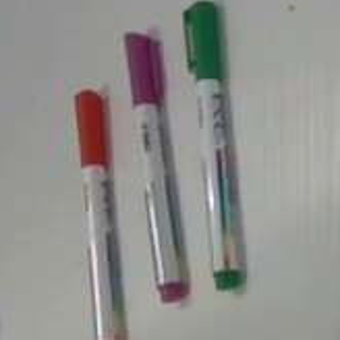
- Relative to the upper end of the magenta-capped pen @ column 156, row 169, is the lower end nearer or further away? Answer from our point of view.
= Nearer.
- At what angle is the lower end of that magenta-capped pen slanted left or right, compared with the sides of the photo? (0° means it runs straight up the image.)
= 7° right.
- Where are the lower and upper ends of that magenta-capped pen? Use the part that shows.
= column 172, row 302 and column 140, row 34
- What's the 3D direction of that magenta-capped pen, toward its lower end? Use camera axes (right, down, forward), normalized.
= (0.09, 0.92, -0.38)
